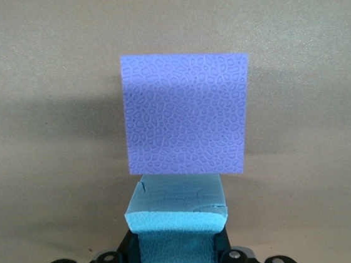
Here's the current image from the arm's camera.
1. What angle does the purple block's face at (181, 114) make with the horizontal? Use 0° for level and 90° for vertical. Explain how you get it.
Normal (right, down, forward): [-0.09, 0.23, -0.97]
Up: [-0.09, 0.18, -0.98]
Result: 2°.
